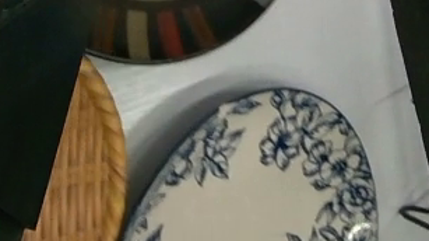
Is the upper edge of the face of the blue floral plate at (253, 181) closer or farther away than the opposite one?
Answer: Closer.
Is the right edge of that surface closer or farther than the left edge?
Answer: Farther.
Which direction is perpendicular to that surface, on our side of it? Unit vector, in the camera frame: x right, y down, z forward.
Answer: x=0.58, y=0.23, z=-0.78
